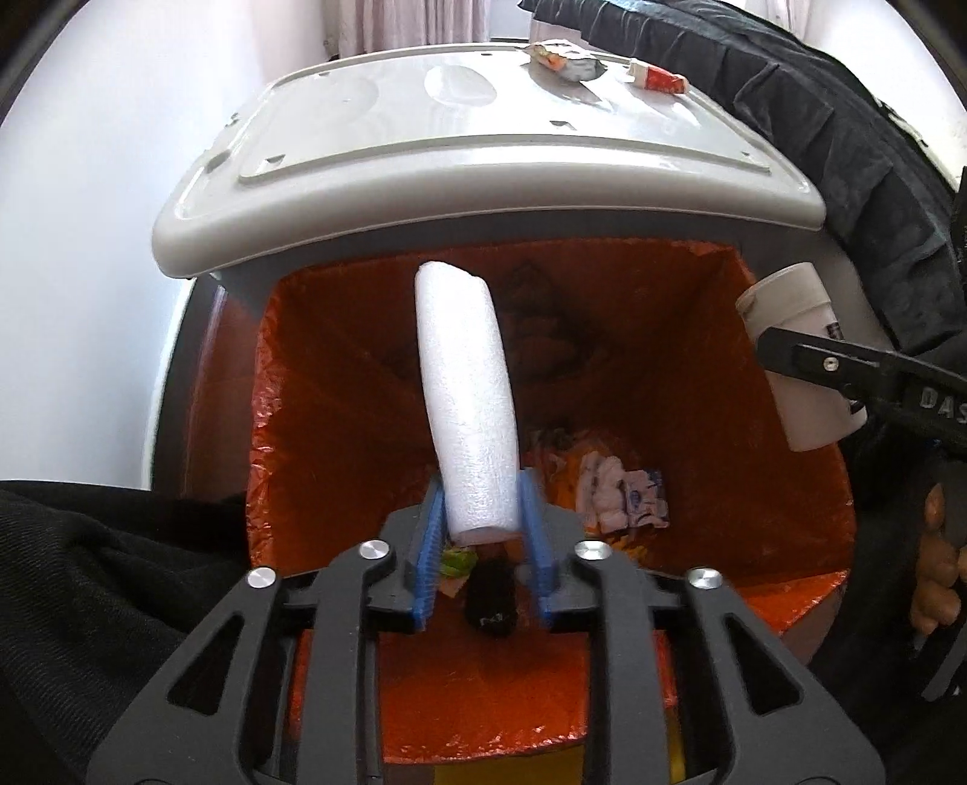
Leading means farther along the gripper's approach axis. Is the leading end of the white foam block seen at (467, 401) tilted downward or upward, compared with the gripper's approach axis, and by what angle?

48° up

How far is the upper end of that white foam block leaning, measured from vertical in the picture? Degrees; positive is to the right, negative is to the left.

-8

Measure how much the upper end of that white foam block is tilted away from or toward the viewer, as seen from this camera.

30° away

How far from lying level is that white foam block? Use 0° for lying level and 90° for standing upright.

1°

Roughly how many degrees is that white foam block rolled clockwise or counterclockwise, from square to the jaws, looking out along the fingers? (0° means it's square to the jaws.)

11° CCW

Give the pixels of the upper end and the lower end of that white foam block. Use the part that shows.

(449, 259) and (488, 543)

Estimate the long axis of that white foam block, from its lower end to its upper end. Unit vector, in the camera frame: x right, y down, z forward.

[-0.14, -0.88, 0.45]

